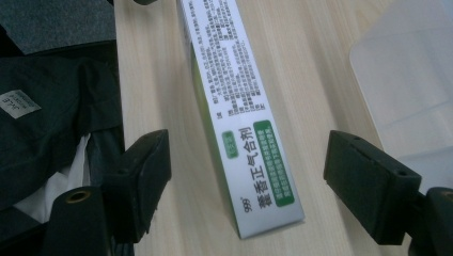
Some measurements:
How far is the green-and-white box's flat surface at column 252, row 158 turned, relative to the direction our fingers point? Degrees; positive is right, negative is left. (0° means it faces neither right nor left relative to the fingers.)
5

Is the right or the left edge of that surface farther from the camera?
the right edge

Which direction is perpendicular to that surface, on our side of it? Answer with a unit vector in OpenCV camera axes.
[0.08, -0.21, -0.97]

